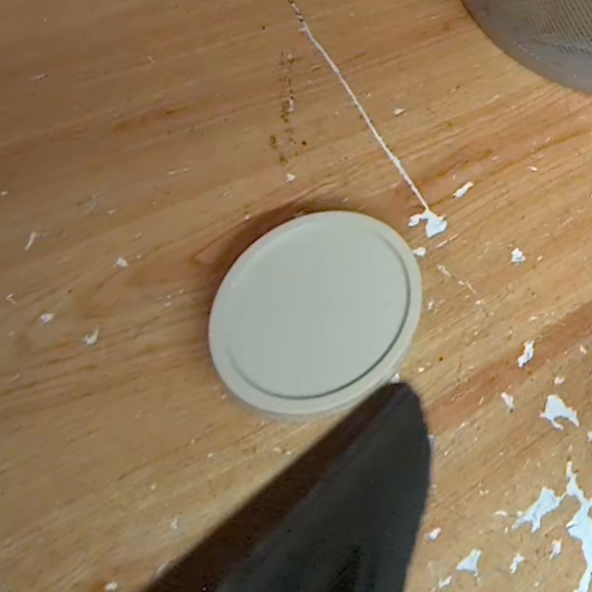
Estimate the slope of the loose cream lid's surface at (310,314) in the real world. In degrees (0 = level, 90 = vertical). 3°.
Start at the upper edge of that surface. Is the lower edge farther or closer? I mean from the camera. Closer.
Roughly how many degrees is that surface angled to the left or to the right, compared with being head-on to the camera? To the left by 2°.
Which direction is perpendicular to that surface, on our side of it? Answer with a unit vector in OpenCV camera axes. [-0.05, -0.20, -0.98]
